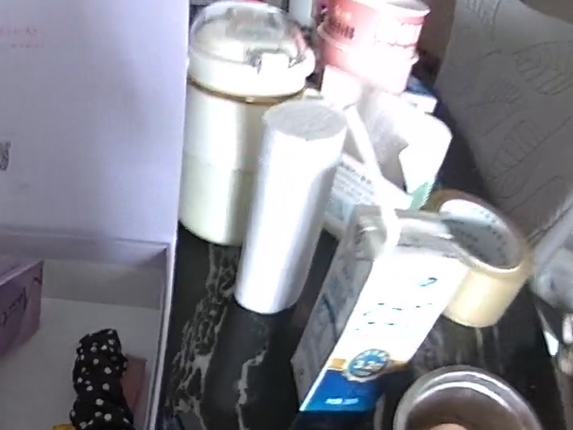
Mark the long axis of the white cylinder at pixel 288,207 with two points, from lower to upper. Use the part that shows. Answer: 265,315 and 305,99
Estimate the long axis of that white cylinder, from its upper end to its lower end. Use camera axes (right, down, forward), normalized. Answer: [-0.17, 0.80, 0.58]
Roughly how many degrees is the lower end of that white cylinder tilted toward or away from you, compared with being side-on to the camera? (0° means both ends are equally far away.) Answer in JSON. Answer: {"direction": "away", "degrees": 36}
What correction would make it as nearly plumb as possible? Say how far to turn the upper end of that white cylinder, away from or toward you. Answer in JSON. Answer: {"turn": "toward", "degrees": 1}
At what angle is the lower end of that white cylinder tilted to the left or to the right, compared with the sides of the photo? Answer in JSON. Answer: {"direction": "left", "degrees": 11}
